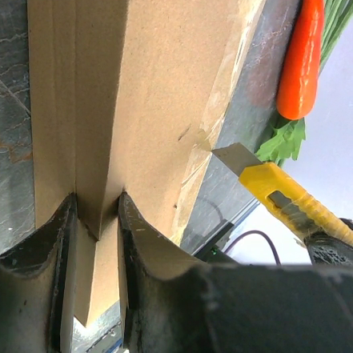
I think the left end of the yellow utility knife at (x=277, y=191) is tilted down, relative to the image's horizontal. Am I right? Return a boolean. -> false
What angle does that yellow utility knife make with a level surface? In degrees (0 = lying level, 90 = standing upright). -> 76 degrees
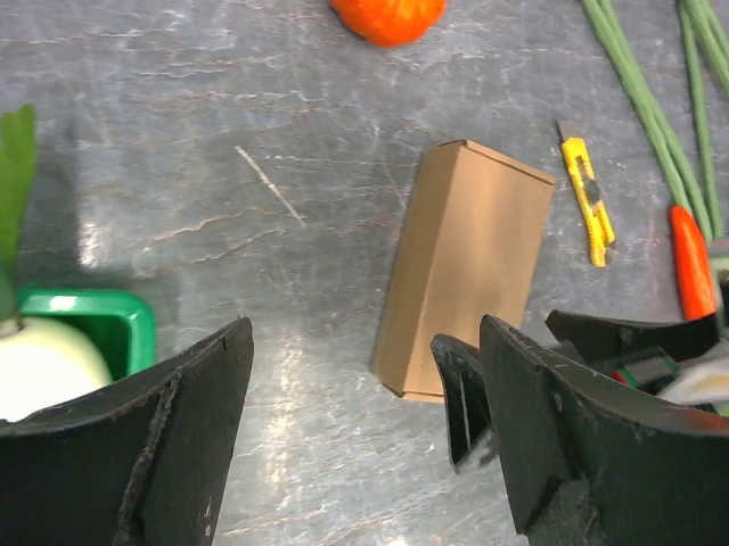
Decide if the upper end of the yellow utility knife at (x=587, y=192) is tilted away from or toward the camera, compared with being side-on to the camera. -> toward the camera
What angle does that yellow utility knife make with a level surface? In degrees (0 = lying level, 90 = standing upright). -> 0 degrees
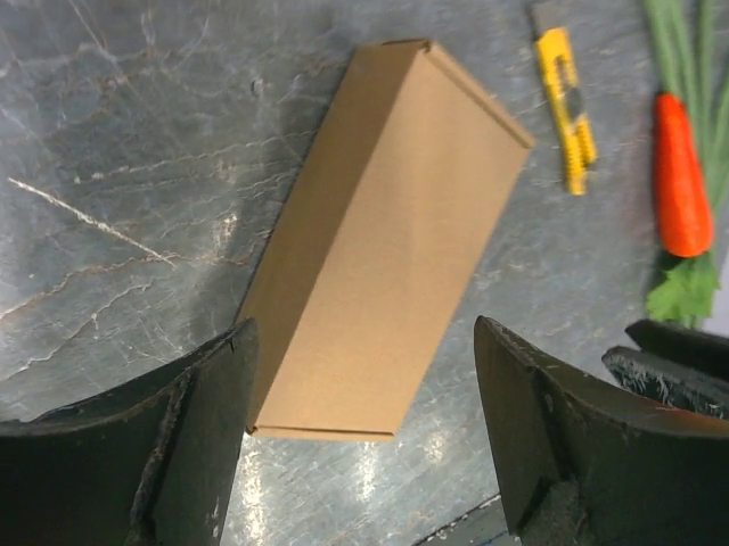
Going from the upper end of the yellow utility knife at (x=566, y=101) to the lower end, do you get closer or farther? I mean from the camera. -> farther
